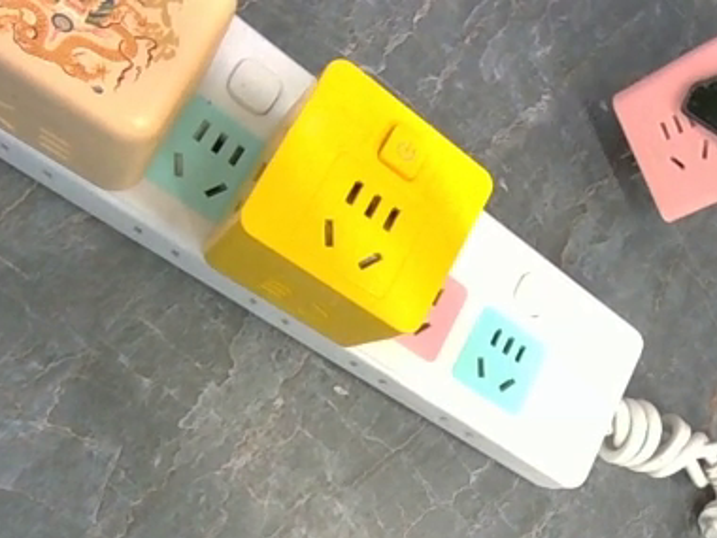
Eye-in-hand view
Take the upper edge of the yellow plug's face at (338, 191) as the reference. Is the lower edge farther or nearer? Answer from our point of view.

Nearer

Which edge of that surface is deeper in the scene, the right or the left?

Right

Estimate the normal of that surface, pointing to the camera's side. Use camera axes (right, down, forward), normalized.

x=0.32, y=-0.15, z=-0.94

